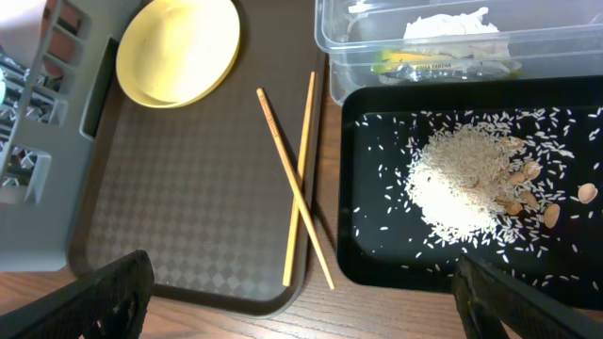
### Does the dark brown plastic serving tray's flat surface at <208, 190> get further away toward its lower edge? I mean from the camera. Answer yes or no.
No.

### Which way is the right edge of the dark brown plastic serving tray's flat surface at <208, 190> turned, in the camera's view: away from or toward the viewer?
Toward.

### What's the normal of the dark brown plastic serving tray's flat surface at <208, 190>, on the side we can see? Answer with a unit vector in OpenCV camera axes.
x=-0.23, y=-0.24, z=-0.94

